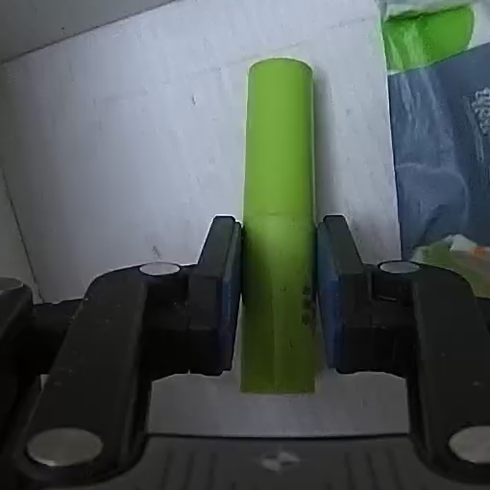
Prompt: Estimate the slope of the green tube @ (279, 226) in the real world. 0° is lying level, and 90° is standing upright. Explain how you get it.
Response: Ends: upper (279, 59); lower (278, 392)
Axis, lower to upper (right, down, forward): (0.02, -0.97, 0.25)
Up: (-0.09, -0.09, -0.99)
Result: 9°

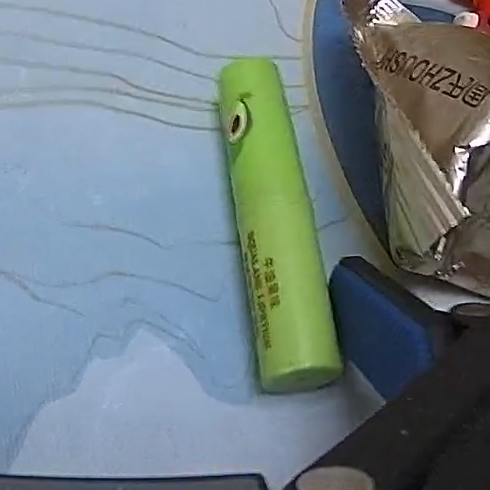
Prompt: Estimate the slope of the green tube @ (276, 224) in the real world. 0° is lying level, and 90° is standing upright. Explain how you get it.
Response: Ends: upper (243, 58); lower (304, 390)
Axis, lower to upper (right, down, forward): (-0.15, -0.89, 0.44)
Up: (0.17, -0.46, -0.87)
Result: 0°

